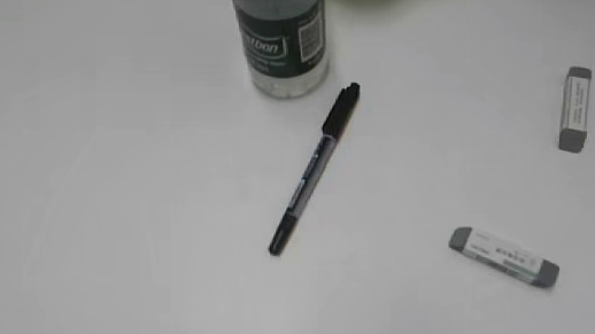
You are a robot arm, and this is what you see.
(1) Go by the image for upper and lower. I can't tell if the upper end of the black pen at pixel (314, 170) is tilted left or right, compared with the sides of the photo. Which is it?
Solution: Right
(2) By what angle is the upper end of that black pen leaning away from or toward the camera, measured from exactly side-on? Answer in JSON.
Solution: {"direction": "away", "degrees": 26}
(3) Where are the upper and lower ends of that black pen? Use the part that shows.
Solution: (356, 82) and (274, 255)
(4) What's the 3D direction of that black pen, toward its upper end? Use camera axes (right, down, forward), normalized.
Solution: x=0.40, y=-0.81, z=0.43
